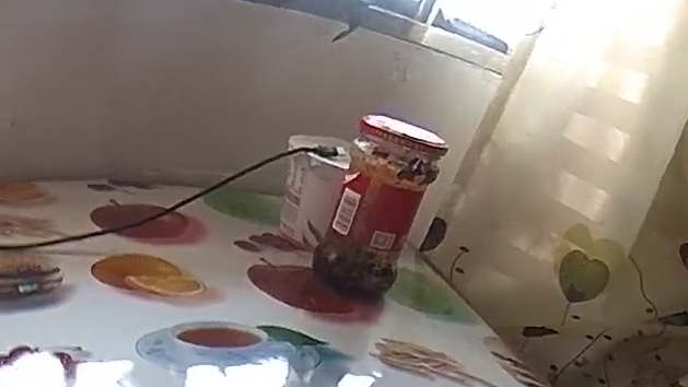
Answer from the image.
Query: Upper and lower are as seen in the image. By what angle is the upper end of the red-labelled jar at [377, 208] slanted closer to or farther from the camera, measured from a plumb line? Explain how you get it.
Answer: Ends: upper [412, 124]; lower [343, 293]
Axis, lower to upper (right, down, forward): x=0.32, y=-0.92, z=-0.22
Up: x=0.30, y=-0.92, z=-0.25
Result: Farther by 2 degrees.
